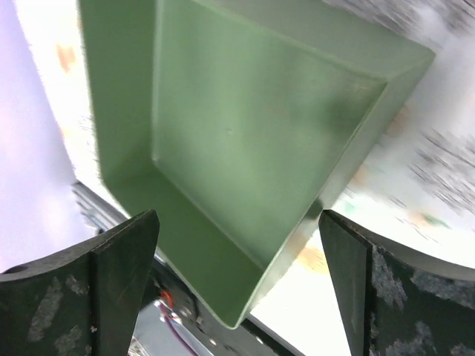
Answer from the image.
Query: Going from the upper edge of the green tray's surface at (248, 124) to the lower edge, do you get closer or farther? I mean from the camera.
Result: farther
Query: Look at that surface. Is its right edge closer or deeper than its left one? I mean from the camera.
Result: closer
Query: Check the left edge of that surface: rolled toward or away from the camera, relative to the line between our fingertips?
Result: away
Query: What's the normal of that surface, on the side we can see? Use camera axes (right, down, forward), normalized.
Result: (-0.68, 0.35, -0.64)
